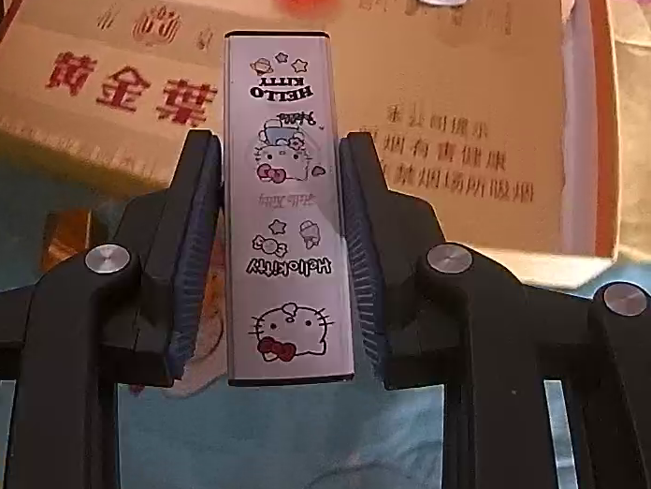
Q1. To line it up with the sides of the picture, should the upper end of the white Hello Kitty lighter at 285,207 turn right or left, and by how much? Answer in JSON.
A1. {"turn": "right", "degrees": 3}

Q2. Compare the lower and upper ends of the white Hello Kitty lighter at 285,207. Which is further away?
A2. the upper end

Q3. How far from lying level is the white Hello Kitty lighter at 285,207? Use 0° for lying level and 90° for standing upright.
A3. 10 degrees

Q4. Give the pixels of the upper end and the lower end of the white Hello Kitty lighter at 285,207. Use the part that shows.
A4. 275,30 and 296,382

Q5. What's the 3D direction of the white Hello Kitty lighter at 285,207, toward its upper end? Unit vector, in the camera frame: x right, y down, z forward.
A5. x=-0.08, y=-0.99, z=0.13

